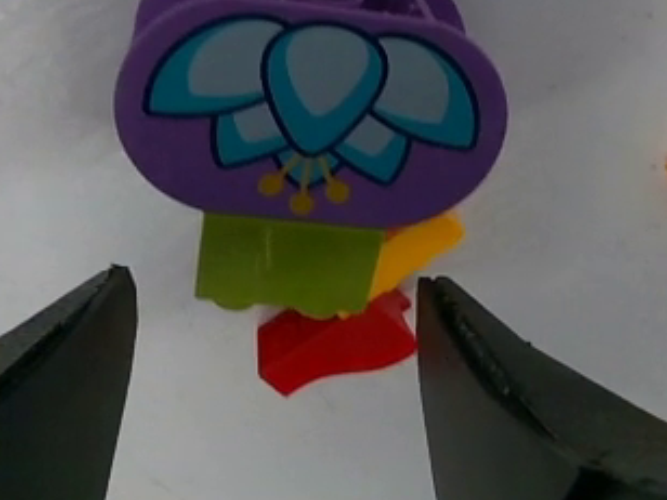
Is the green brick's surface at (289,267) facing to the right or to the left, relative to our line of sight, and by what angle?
1° to the right
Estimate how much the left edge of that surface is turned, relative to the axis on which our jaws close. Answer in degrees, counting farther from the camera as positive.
-3
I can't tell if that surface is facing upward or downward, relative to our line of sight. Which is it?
downward
